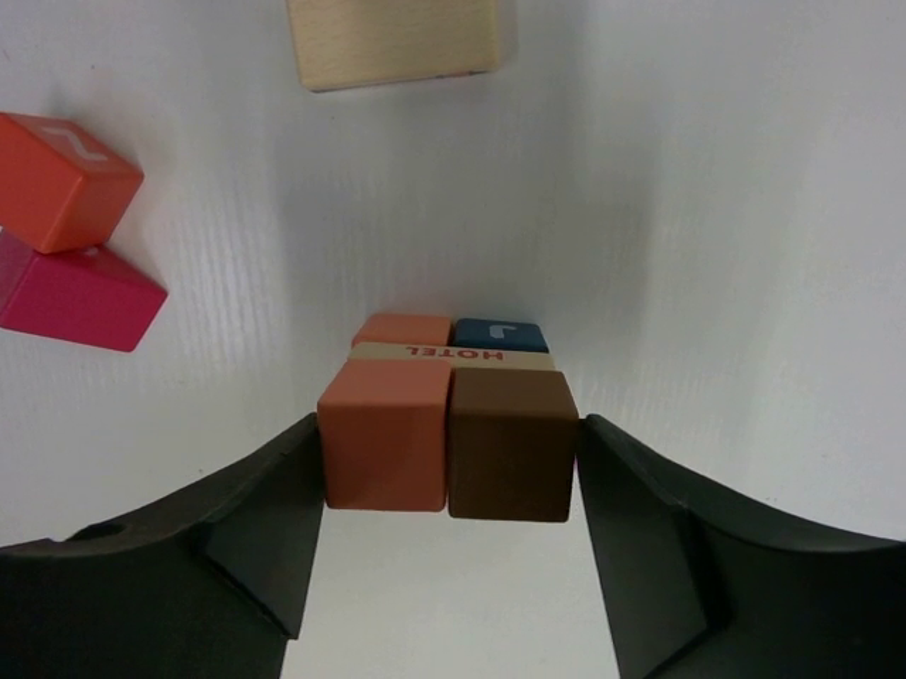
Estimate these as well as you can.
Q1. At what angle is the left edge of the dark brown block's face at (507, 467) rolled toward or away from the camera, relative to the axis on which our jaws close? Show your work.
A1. Normal (right, down, forward): x=-0.05, y=0.29, z=-0.96
Line between the fingertips: x=1.00, y=-0.01, z=-0.01
Result: 2° away

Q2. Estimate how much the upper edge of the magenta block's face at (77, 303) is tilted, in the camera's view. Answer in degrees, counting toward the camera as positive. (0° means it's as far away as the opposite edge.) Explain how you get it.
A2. Normal (right, down, forward): x=0.52, y=0.63, z=-0.58
Result: 37

